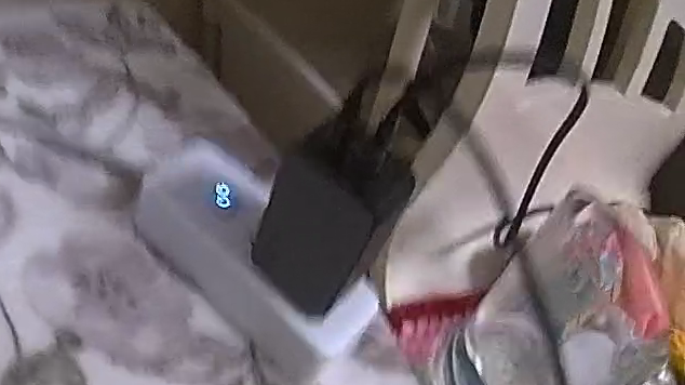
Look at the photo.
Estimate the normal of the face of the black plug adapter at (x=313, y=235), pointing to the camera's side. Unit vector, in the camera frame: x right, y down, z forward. [-0.50, 0.45, -0.75]
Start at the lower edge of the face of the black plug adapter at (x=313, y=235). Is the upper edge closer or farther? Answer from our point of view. Closer
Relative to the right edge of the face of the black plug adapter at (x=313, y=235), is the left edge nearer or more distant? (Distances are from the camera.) More distant
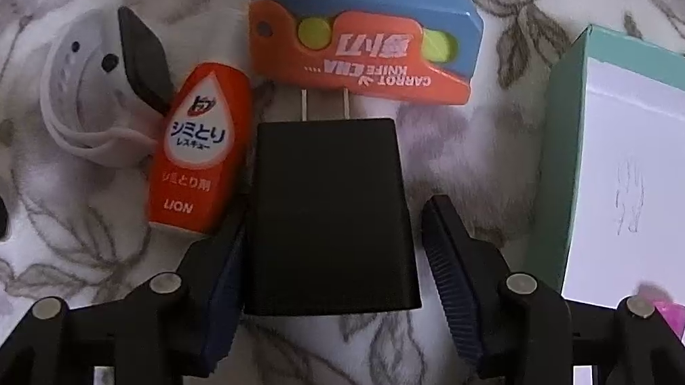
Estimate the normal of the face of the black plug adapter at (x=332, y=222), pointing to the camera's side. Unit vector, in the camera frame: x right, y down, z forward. [0.02, -0.30, -0.95]
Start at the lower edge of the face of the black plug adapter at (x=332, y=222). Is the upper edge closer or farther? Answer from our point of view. Farther
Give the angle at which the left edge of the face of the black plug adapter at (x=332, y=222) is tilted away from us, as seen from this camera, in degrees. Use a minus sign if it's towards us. 0
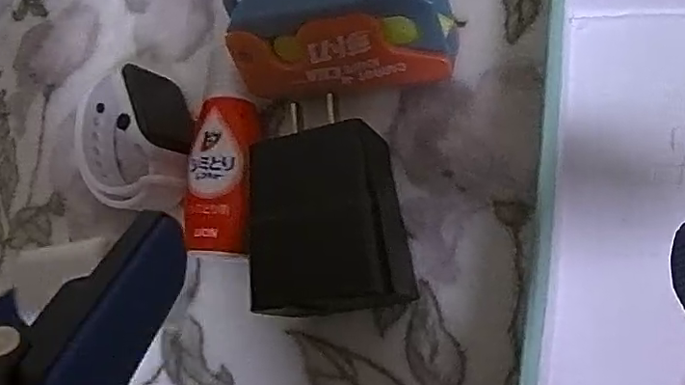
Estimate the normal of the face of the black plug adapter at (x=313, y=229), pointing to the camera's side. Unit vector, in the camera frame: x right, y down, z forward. [-0.39, -0.27, -0.88]
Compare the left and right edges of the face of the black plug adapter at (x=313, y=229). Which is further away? Left
